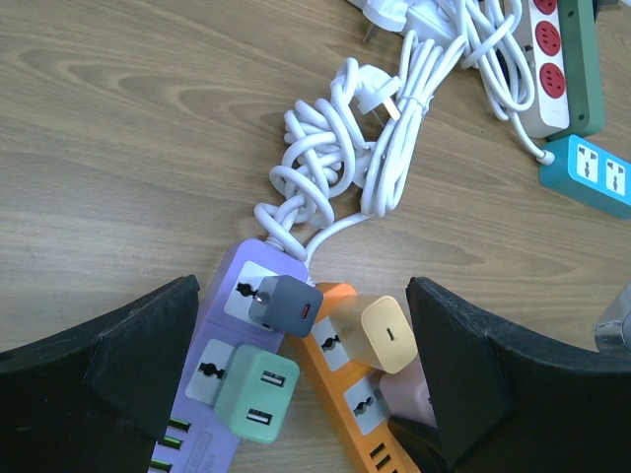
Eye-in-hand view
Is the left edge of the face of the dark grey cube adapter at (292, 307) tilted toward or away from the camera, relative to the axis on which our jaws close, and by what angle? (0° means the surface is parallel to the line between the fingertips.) Toward by 23 degrees
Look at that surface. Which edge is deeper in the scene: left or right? Right
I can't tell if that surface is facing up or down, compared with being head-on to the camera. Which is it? Down
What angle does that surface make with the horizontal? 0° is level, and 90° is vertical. 17 degrees
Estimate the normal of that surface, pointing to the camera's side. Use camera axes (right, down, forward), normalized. x=0.39, y=0.17, z=-0.91
